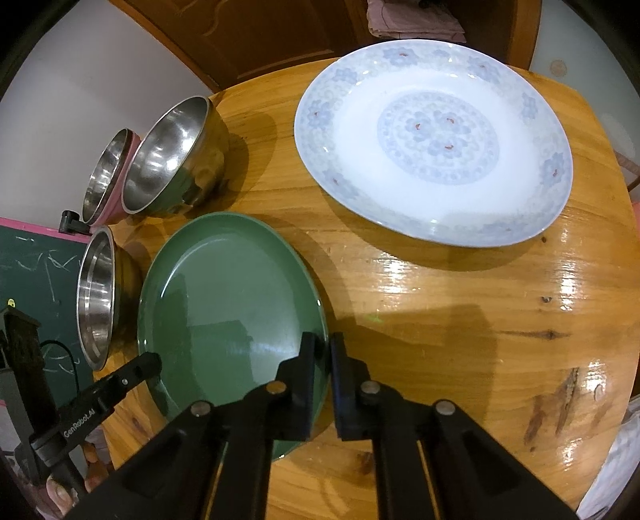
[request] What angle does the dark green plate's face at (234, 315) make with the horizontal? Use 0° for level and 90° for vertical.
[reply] 1 degree
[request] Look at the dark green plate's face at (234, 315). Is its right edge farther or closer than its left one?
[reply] Closer
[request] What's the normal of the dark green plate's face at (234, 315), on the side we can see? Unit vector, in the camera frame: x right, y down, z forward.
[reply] x=-0.32, y=-0.18, z=-0.93
